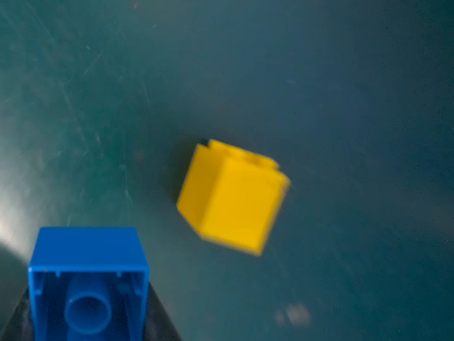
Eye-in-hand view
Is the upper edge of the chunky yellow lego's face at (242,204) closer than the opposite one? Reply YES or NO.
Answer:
YES
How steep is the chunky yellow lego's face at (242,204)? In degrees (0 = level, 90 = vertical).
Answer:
2 deg
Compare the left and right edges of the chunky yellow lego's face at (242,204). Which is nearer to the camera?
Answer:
Left
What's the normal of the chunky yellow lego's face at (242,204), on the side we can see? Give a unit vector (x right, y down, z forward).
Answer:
x=0.46, y=0.23, z=-0.86
